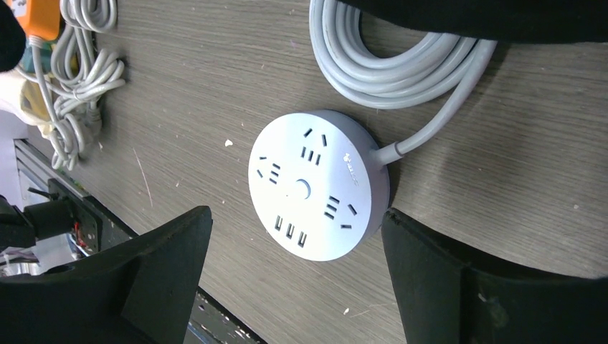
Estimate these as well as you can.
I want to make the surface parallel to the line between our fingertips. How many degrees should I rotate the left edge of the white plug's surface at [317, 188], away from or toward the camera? Turn it 37 degrees toward the camera.
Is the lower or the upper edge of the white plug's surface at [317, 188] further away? Lower.
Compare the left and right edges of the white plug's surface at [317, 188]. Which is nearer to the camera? Right.
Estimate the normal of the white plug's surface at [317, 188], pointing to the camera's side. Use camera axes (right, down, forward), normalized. x=-0.59, y=0.19, z=-0.79
